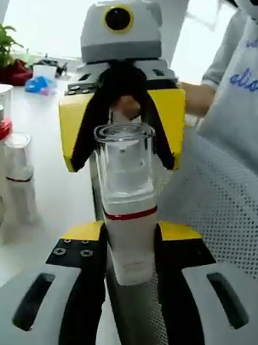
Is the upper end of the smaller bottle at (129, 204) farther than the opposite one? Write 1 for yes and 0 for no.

0

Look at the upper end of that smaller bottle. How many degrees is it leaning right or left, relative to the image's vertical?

Left by 4°

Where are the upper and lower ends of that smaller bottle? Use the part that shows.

(124, 122) and (135, 284)

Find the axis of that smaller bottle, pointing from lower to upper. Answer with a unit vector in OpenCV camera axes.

x=-0.06, y=-0.95, z=-0.32

